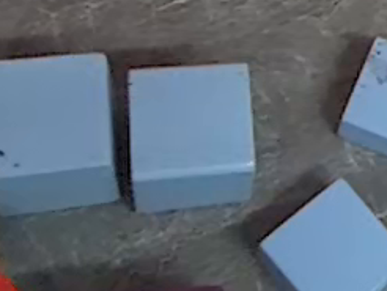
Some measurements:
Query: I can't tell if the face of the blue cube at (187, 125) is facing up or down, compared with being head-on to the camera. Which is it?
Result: Up
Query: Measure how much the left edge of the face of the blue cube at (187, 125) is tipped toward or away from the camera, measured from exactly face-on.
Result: 0°
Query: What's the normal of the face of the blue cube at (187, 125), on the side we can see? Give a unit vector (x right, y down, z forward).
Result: x=0.00, y=-0.31, z=-0.95
